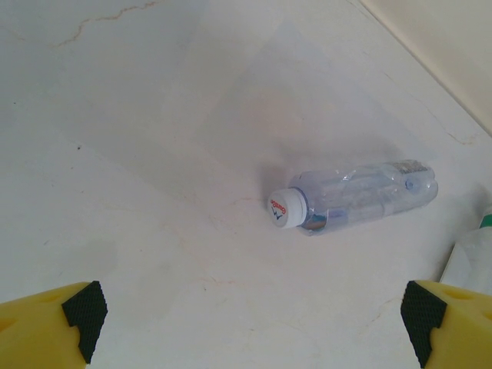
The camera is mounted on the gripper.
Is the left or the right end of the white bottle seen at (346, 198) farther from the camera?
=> right
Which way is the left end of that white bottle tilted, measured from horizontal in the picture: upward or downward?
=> down
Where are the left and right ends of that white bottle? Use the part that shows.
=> (270, 215) and (435, 177)
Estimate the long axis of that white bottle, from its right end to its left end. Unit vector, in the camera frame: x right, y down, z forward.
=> [-0.90, 0.15, -0.40]
